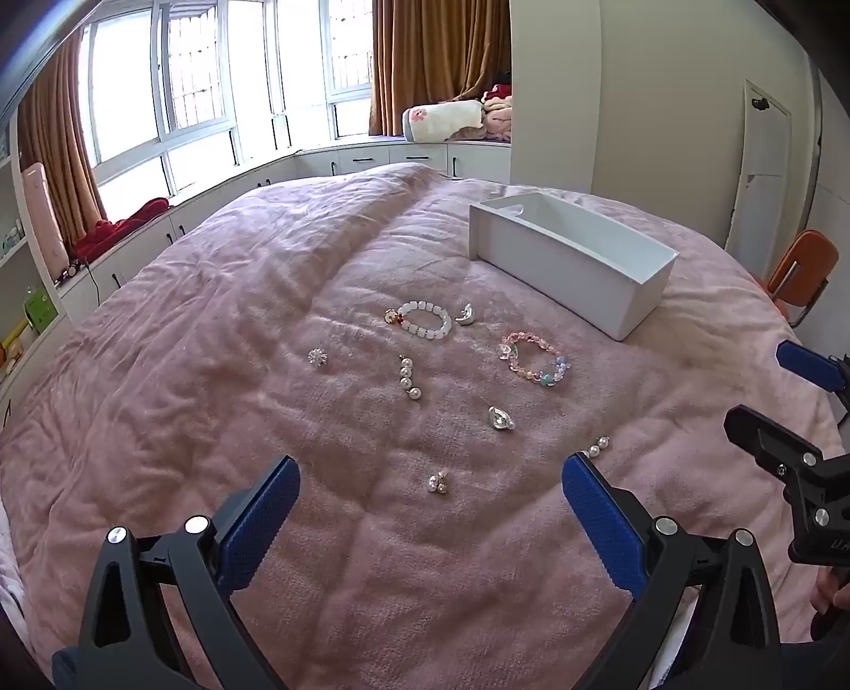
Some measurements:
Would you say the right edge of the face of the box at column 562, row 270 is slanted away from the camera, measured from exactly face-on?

No.

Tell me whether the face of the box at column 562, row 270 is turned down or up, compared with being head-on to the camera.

Down.

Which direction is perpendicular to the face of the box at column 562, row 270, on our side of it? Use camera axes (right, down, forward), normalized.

x=-0.80, y=0.50, z=-0.32

